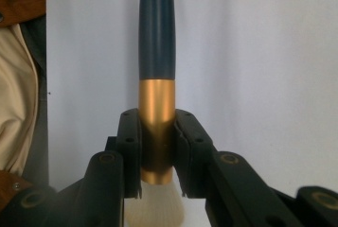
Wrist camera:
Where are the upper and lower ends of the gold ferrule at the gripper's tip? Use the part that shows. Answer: (159, 79) and (156, 184)
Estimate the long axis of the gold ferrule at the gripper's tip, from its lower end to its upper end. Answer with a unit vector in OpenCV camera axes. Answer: (0.03, -1.00, -0.08)
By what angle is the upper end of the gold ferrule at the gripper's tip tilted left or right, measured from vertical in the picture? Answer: Right by 2 deg
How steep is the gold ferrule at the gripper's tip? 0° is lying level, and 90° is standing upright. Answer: 5 deg
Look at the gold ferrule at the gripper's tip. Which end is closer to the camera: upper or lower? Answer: Upper
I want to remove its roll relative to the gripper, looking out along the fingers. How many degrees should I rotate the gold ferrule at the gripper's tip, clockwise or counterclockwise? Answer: Turn it counterclockwise by 1 deg
